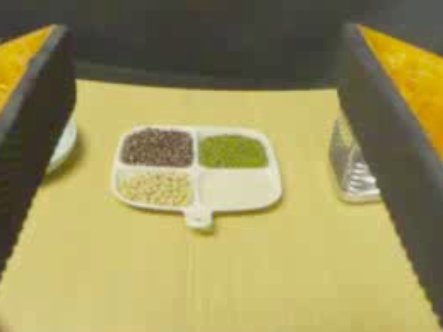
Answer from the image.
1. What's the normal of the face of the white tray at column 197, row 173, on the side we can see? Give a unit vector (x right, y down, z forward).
(0.09, -0.70, -0.71)
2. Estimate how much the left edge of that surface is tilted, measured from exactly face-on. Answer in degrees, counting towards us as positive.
6
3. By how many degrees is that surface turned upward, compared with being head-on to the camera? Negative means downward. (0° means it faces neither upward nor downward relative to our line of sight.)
43
